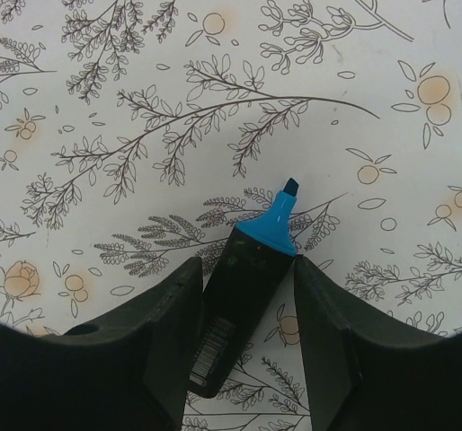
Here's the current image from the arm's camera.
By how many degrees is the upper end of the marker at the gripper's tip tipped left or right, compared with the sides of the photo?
23° right
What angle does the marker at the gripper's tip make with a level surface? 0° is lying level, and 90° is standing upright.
1°
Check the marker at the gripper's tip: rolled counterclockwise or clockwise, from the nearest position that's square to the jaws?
clockwise
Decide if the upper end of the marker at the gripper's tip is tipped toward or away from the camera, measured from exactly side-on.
toward the camera
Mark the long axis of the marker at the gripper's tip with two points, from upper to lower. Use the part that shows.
(292,179) and (199,394)
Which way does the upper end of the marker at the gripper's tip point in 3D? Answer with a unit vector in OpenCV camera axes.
(0.38, -0.91, -0.15)
